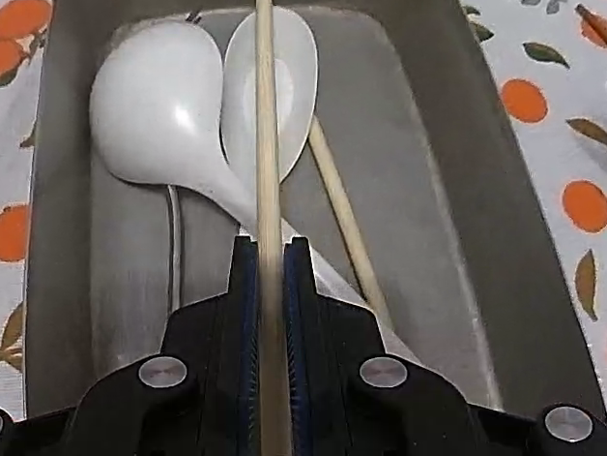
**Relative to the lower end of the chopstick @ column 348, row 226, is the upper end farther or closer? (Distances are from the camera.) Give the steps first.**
Ends: upper column 310, row 119; lower column 386, row 333
Axis, lower to upper (right, down, forward): x=-0.29, y=-0.89, z=0.35
Result: farther

